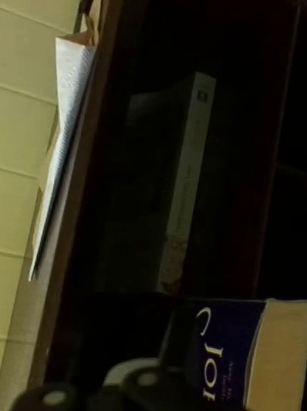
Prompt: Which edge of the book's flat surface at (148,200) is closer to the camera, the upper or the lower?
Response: lower

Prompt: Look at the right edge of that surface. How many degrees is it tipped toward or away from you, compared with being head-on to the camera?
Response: 56° toward

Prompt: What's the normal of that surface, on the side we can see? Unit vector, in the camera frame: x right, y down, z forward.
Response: x=-0.79, y=-0.28, z=-0.54

